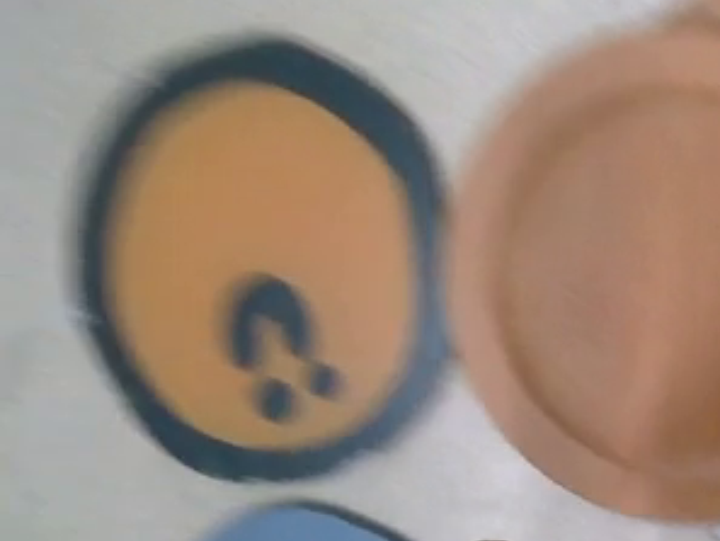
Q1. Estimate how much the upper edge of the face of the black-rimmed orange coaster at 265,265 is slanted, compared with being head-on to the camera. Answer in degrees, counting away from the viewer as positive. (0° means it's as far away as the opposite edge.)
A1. -7

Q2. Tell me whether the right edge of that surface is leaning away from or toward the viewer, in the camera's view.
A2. Toward the viewer

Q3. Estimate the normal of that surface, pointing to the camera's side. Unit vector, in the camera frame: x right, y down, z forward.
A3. x=-0.49, y=0.10, z=-0.87

